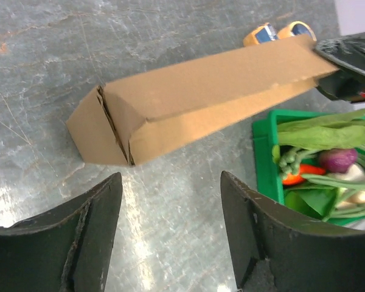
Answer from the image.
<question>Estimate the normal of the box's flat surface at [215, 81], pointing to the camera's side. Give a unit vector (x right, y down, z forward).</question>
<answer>(0.19, -0.65, -0.73)</answer>
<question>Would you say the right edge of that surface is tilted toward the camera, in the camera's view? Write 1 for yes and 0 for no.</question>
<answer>0</answer>
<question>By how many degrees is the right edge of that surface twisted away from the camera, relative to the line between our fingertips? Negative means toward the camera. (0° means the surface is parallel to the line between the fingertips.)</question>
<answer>10</answer>
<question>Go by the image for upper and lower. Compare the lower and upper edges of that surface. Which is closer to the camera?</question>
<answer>lower</answer>
